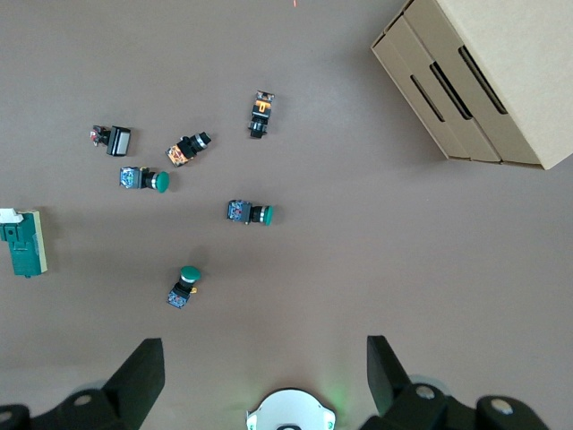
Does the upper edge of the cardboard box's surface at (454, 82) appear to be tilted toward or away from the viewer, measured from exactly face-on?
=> toward the viewer
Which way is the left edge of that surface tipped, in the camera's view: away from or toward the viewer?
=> away from the viewer
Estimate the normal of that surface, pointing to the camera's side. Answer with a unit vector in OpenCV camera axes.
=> x=-0.78, y=0.61, z=0.14
